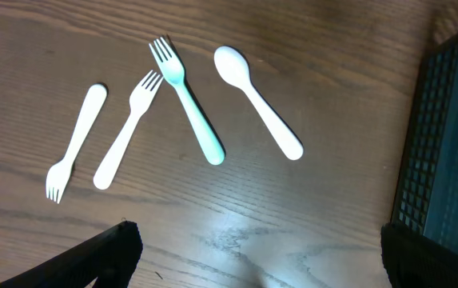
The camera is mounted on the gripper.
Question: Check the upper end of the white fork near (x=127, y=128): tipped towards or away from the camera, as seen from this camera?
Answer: towards

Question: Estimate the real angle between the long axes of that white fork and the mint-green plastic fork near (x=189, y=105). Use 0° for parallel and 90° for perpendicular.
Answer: 55 degrees

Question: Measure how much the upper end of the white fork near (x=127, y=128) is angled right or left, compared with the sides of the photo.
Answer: right by 26 degrees

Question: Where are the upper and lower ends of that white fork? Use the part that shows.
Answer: (x=155, y=72) and (x=99, y=188)

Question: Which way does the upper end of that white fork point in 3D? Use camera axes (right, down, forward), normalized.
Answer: (0.46, -0.87, -0.15)

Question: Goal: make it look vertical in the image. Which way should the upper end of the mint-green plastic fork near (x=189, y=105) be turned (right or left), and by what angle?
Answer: turn it right by 27 degrees

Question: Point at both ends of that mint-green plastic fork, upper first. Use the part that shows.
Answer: (x=156, y=38) and (x=219, y=164)

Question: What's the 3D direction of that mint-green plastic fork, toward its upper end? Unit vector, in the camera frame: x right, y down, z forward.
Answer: (-0.45, -0.90, 0.01)

